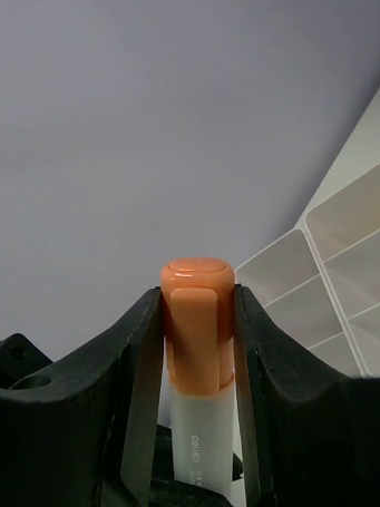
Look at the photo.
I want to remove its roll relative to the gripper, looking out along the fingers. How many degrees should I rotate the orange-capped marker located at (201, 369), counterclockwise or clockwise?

0°.

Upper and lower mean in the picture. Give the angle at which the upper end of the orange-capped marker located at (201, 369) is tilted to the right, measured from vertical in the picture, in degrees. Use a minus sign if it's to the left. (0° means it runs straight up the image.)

-2

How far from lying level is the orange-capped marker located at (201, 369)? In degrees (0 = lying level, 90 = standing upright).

40°.

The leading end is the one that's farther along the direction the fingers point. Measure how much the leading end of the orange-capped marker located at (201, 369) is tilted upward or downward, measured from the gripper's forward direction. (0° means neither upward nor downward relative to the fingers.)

65° up.

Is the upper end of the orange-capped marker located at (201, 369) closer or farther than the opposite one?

Closer.

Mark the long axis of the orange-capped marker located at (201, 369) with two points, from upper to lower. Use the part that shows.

(197, 257) and (205, 496)

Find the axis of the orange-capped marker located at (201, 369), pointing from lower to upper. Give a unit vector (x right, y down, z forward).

(-0.04, -0.90, -0.44)

